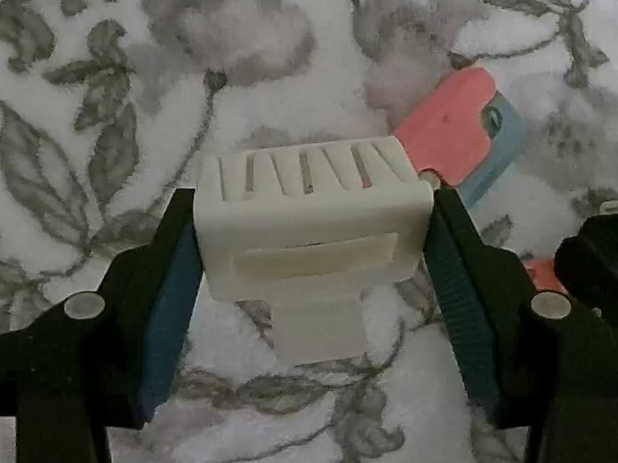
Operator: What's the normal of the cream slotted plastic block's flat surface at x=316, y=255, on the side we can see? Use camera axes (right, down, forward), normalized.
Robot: (0.13, 0.71, -0.69)
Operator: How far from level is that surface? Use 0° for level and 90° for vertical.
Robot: 47°
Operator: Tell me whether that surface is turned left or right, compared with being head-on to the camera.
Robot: right
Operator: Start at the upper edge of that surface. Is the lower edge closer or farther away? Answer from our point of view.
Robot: farther away
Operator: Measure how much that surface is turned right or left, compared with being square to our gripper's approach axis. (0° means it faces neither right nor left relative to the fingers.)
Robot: 8° right
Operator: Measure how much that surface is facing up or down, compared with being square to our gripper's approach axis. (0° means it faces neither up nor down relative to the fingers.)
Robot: 13° down
